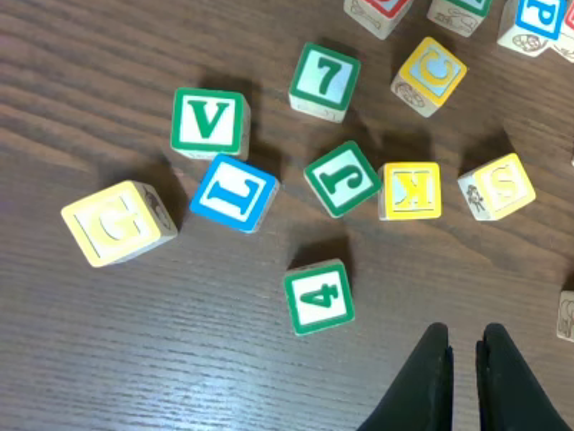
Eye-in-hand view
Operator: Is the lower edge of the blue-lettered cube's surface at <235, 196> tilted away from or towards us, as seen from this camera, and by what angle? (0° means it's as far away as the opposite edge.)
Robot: 3 degrees towards
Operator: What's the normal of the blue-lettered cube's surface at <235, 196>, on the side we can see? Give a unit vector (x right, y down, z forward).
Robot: [-0.05, -0.02, -1.00]
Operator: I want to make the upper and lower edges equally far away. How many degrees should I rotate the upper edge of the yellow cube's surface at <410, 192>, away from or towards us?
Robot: turn it 4 degrees towards us
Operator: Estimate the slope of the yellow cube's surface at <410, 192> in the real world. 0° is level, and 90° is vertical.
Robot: 1 degree
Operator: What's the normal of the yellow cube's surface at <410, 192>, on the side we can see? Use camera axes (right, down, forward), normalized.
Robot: [-0.03, -0.02, -1.00]
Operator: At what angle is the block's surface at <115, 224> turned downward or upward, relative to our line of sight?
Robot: 0 degrees
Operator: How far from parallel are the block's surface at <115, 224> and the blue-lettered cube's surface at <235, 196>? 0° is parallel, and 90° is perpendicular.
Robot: 1 degree
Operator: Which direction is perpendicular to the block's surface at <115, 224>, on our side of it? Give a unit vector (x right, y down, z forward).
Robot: [-0.06, 0.00, -1.00]
